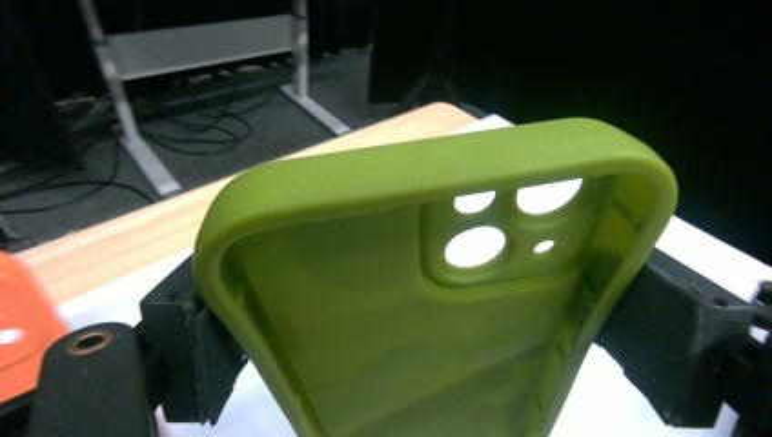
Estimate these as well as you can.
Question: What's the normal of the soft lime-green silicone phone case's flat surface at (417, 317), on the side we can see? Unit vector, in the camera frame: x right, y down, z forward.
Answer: x=0.15, y=0.55, z=-0.82

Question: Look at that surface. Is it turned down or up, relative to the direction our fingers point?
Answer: Down

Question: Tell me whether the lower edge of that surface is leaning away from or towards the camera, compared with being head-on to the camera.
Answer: Away from the camera

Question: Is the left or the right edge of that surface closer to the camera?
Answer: The left edge

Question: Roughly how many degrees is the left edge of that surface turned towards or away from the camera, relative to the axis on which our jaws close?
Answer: 9 degrees towards the camera

